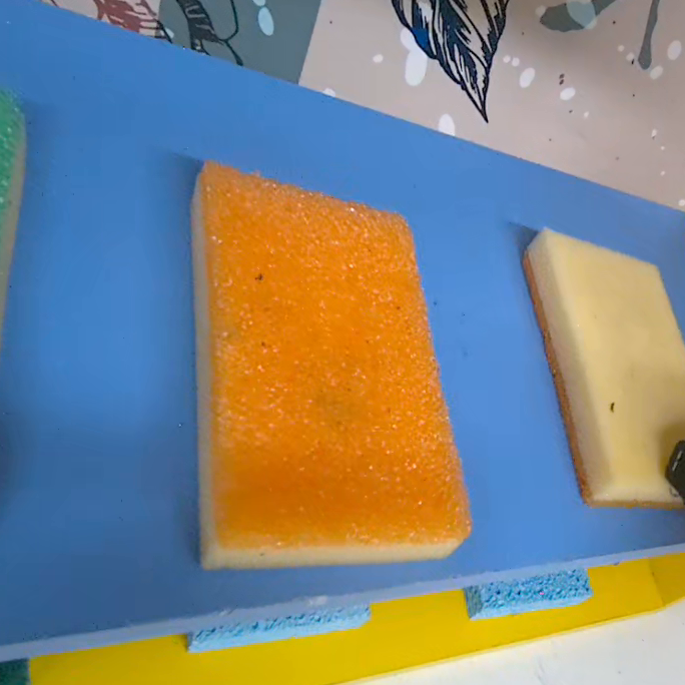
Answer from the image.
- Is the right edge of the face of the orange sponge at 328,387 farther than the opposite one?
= Yes.
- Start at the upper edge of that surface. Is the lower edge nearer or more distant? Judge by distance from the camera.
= Nearer.
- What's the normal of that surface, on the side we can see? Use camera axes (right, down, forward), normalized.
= [0.35, -0.57, -0.74]
